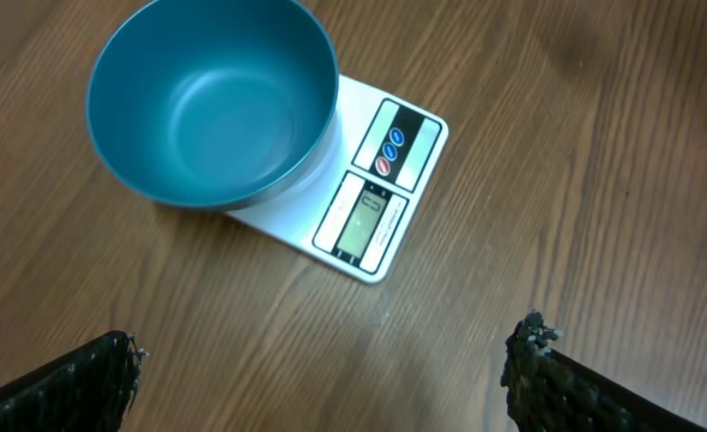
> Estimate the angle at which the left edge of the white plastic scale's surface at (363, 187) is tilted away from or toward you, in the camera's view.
Toward by 7°.
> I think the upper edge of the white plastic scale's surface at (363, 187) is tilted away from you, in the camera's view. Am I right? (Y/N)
Y
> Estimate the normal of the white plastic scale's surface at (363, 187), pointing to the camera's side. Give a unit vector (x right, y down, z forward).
[0.09, -0.22, -0.97]
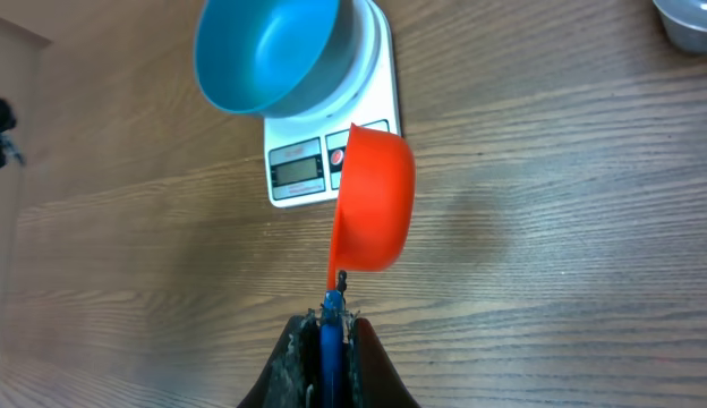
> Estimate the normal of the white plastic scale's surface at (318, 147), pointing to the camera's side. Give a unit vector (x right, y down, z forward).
[-0.46, -0.03, -0.89]
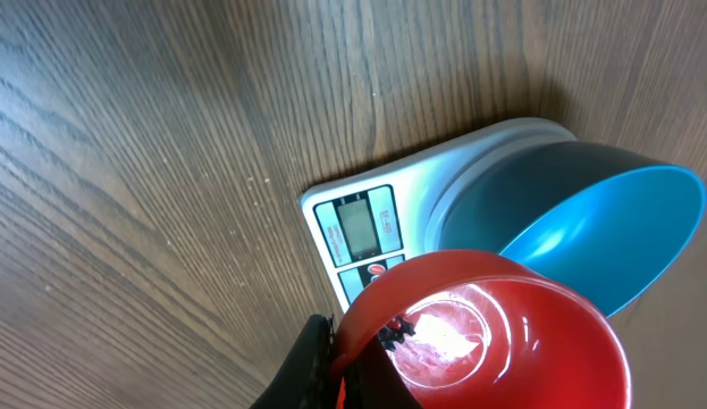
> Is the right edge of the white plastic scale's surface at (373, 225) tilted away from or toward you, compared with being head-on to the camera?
Away.
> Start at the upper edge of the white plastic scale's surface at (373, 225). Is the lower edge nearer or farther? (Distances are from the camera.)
Farther.
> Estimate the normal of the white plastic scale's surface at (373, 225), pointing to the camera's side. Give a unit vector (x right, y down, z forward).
[0.19, 0.61, -0.76]
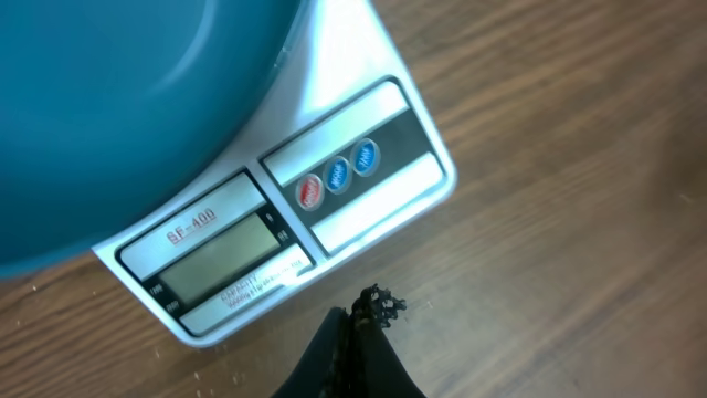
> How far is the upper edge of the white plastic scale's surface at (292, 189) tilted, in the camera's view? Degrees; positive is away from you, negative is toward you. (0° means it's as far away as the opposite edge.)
-14
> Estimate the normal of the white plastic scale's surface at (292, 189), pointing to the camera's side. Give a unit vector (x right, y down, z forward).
[0.17, 0.27, -0.95]
